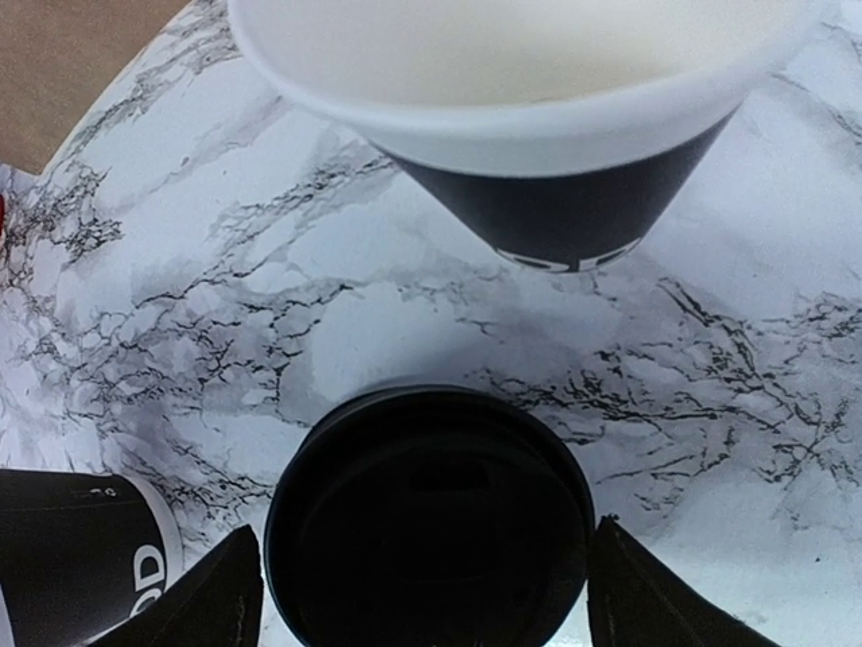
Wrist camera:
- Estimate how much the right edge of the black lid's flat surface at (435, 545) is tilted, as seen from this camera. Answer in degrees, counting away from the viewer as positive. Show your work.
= Normal (right, down, forward): [0.04, -0.10, -0.99]
Result: 3
